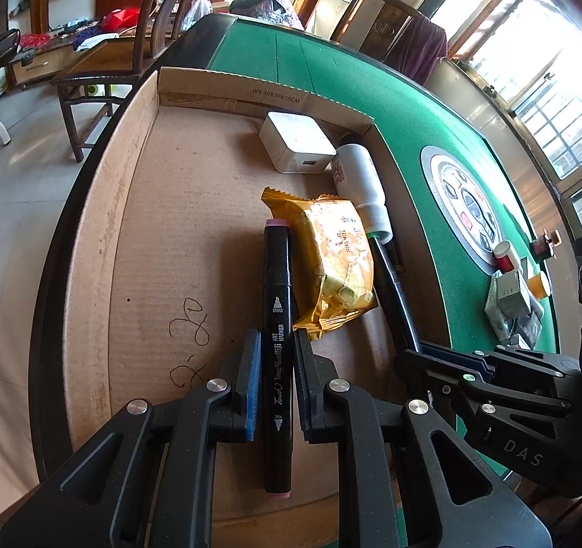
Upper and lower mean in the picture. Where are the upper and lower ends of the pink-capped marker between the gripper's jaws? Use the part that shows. (277, 218) and (277, 493)
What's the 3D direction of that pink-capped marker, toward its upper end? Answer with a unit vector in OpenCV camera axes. x=-0.02, y=-0.96, z=0.29
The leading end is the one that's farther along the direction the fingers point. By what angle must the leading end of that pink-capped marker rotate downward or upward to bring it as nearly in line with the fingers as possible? turn it downward by 59 deg
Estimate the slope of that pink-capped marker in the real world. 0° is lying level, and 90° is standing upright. 5 deg
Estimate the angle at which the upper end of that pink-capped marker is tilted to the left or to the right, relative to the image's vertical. 0 deg
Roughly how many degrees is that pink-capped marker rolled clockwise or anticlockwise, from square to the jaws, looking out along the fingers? 0 deg
